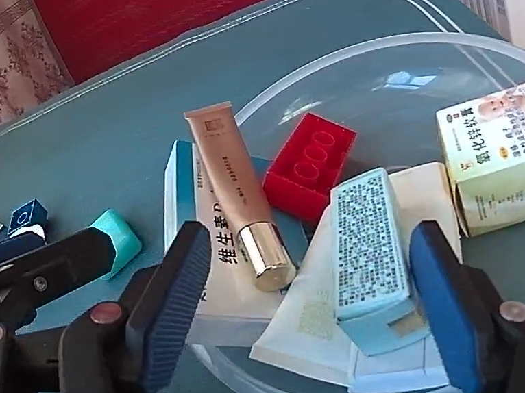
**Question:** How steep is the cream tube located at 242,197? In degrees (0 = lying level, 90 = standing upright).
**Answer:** 6 deg

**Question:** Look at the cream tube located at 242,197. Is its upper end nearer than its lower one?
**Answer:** no

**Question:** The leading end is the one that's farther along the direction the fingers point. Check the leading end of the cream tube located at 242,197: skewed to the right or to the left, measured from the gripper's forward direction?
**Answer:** left

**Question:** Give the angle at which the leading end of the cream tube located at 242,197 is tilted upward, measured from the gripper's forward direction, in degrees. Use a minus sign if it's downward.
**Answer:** 20

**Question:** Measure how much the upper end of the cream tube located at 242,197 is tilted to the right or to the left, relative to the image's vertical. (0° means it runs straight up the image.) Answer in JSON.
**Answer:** {"direction": "left", "degrees": 22}

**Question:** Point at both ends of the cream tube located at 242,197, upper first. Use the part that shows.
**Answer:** 206,105 and 282,288

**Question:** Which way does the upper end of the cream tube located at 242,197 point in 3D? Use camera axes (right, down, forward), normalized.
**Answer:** (-0.31, -0.66, 0.68)

